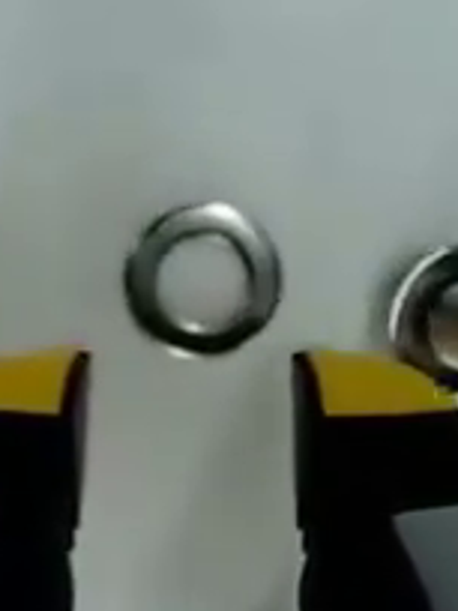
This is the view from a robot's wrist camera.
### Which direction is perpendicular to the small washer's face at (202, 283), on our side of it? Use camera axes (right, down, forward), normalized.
x=0.10, y=0.12, z=-0.99

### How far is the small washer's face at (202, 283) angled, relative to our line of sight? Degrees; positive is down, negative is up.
5

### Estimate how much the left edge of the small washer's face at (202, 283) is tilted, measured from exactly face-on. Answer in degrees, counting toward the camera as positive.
3

